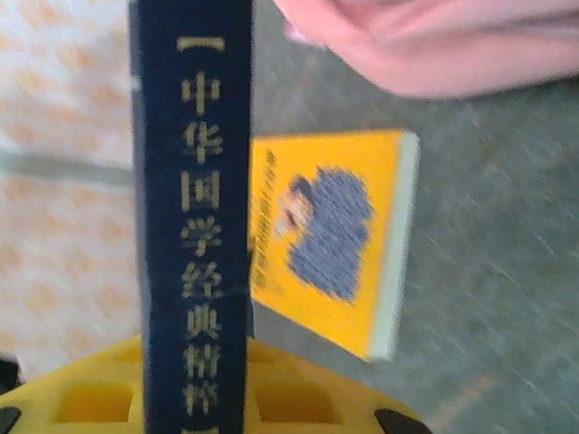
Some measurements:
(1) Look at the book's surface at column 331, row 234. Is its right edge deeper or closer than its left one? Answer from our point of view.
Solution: closer
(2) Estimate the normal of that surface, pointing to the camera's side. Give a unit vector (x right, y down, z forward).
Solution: x=-0.82, y=-0.11, z=-0.56
